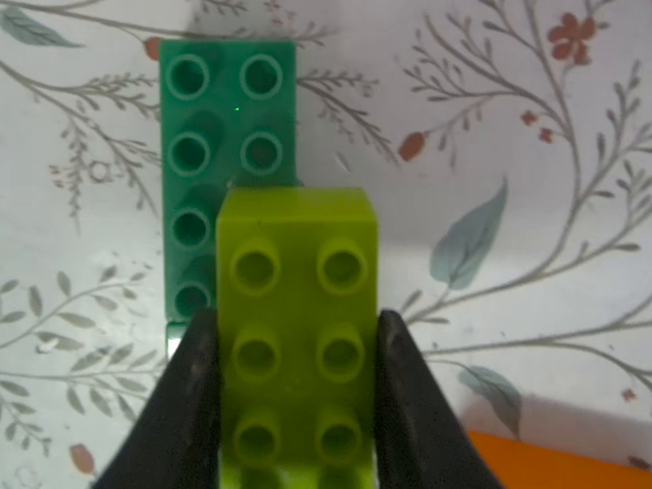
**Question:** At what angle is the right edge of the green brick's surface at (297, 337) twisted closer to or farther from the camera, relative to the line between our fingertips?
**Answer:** 1° farther from the camera

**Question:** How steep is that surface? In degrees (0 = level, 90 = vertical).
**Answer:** 2°

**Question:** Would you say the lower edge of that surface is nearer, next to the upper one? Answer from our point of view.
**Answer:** no

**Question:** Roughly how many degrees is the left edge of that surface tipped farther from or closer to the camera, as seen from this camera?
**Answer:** 0°

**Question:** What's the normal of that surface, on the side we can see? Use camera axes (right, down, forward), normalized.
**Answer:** (0.07, 0.37, -0.93)

